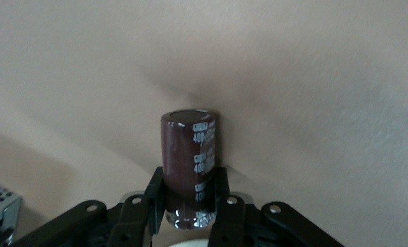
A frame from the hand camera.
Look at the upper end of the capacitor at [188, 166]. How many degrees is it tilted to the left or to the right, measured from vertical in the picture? Left by 1 degree
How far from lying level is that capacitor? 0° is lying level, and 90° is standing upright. 7 degrees
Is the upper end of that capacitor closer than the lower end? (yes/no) Yes
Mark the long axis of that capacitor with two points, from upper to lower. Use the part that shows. [187, 110] and [188, 228]
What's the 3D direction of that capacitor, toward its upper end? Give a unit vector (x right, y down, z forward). (0.00, -0.97, -0.23)
